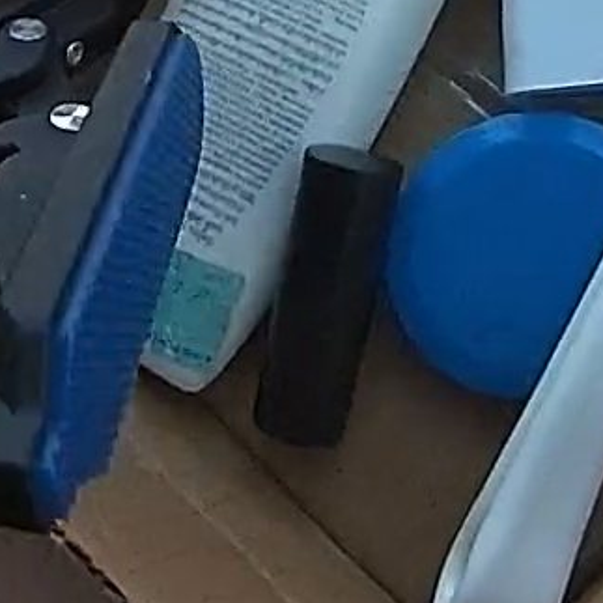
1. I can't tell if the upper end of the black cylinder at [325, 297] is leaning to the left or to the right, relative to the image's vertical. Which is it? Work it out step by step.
Ends: upper [357, 149]; lower [292, 445]
Result: Right
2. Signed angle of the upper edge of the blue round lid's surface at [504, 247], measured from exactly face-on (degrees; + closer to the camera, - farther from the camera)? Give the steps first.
Normal (right, down, forward): (-0.39, -0.09, -0.92)
Result: -7
